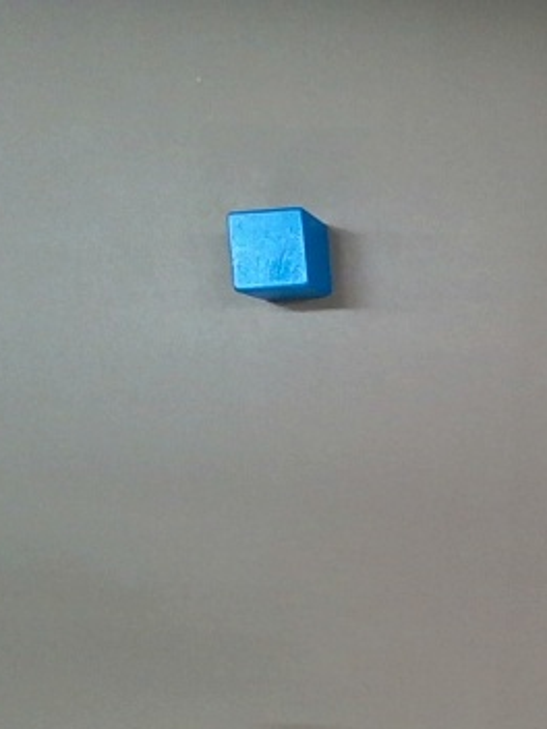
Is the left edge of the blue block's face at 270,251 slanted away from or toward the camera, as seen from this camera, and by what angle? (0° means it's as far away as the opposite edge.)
19 degrees away
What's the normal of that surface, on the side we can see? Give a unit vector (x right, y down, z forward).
x=-0.32, y=0.00, z=-0.95
